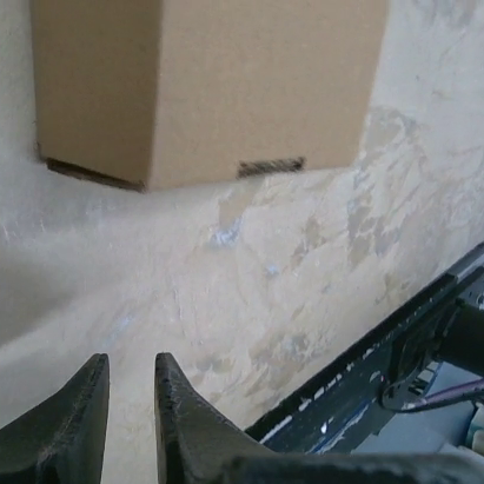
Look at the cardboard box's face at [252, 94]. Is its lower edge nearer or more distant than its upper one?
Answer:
More distant
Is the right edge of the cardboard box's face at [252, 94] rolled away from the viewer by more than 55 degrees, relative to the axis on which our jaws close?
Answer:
No
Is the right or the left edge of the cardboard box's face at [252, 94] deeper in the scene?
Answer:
Right
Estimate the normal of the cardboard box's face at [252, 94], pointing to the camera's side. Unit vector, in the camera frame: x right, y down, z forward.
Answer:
[0.75, 0.30, -0.59]
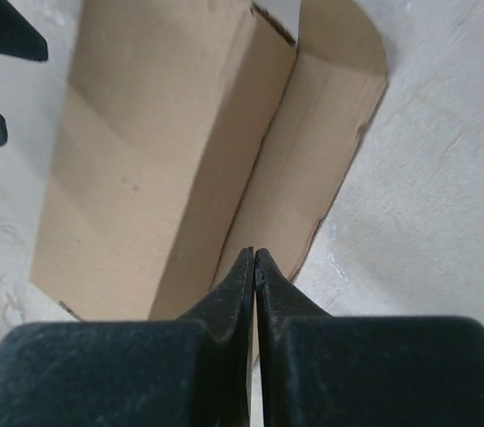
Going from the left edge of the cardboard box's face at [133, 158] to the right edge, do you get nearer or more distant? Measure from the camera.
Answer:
Nearer
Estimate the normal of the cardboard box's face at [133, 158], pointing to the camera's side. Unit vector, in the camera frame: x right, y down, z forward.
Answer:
[-0.45, 0.12, -0.89]
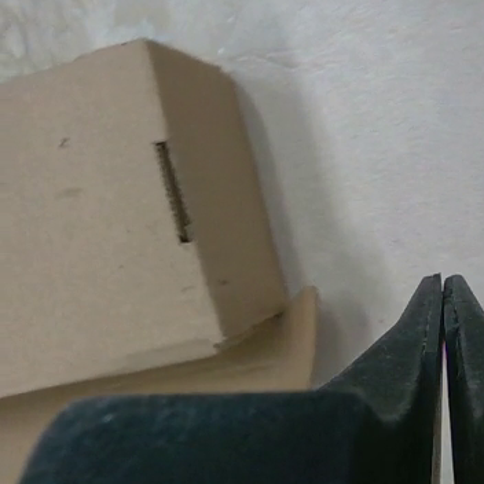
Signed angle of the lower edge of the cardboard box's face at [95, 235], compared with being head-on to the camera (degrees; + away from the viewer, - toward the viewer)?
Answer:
6
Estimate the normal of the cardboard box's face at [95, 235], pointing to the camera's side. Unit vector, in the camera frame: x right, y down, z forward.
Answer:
[-0.43, 0.09, -0.90]
